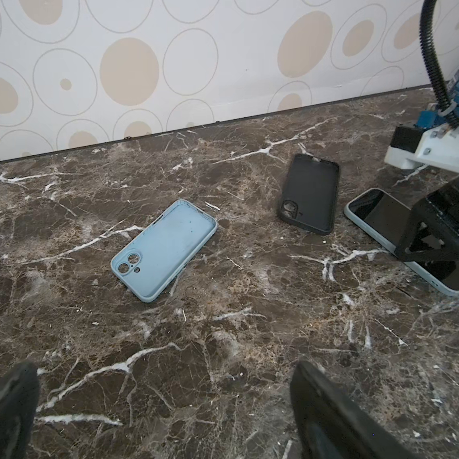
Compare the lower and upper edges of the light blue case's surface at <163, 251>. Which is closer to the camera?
The lower edge.
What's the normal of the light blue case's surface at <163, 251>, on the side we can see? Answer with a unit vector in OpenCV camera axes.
[0.14, -0.61, -0.78]
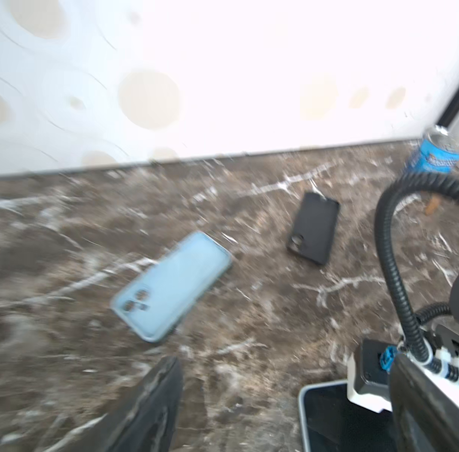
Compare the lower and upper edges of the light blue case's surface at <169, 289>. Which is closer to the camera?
The lower edge.
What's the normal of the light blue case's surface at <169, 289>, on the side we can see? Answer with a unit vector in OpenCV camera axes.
[0.00, -0.63, -0.78]
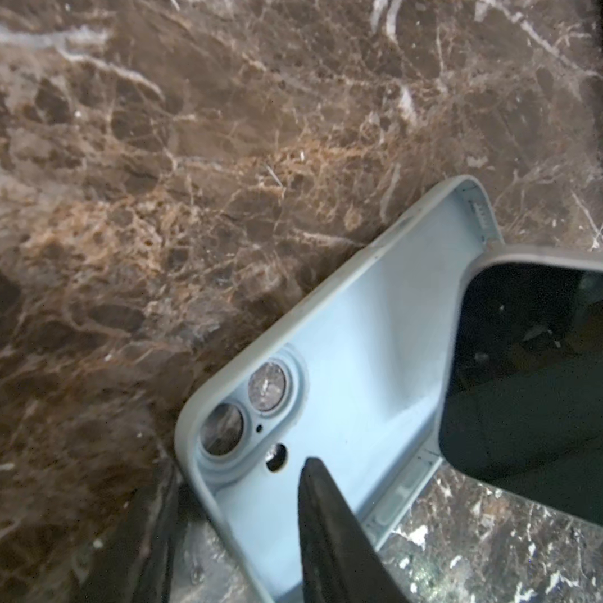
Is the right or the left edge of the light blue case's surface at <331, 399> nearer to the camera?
The left edge.
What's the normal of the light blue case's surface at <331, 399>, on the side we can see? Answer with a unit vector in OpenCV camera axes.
[0.60, 0.06, -0.80]
